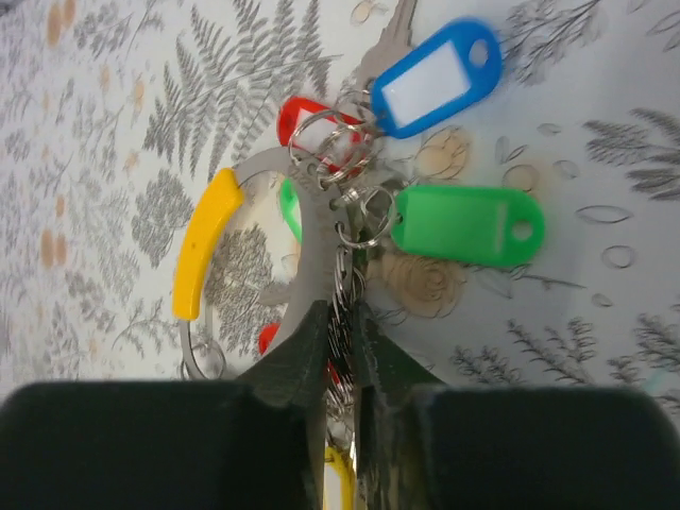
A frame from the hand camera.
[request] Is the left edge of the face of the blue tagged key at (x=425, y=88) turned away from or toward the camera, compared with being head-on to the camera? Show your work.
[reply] Normal (right, down, forward): [-0.66, 0.22, -0.72]
Result: away from the camera
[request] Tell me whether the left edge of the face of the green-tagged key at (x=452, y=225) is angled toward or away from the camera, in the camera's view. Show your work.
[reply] Normal (right, down, forward): [-0.63, 0.04, -0.78]
Result: away from the camera
